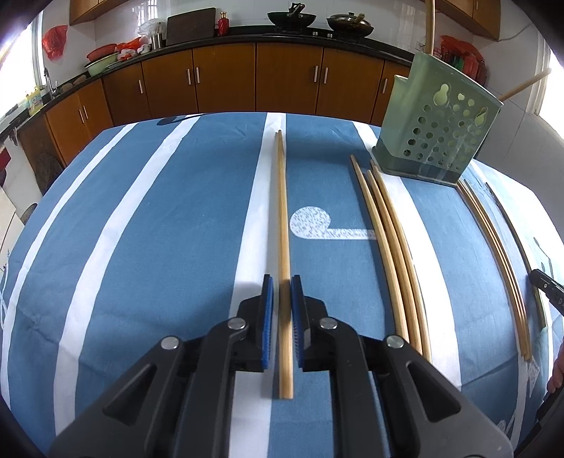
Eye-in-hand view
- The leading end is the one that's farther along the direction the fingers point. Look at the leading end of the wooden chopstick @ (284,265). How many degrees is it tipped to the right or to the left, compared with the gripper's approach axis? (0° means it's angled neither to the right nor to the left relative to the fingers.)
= to the left by 1 degree
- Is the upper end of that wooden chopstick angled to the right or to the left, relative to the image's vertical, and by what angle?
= to the left by 1 degree
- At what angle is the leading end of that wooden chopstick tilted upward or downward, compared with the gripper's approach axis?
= upward by 35 degrees
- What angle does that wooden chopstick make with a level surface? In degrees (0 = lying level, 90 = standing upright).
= 1 degree
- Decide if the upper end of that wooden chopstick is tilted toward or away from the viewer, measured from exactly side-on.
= away from the viewer
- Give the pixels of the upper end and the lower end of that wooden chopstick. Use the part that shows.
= (281,130) and (287,399)
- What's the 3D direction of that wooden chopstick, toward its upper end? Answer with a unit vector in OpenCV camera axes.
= [-0.01, -0.77, 0.64]
